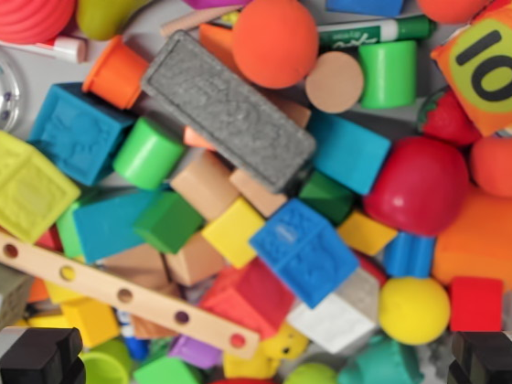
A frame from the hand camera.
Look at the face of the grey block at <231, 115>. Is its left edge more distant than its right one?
Yes
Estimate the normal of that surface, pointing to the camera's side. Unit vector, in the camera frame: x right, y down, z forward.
[-0.13, 0.04, -0.99]
